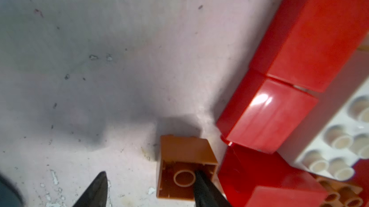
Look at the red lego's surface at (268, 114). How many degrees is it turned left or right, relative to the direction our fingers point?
2° left
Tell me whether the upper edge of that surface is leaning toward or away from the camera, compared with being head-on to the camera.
Toward
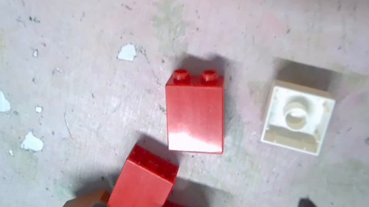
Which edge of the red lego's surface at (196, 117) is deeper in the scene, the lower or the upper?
Lower
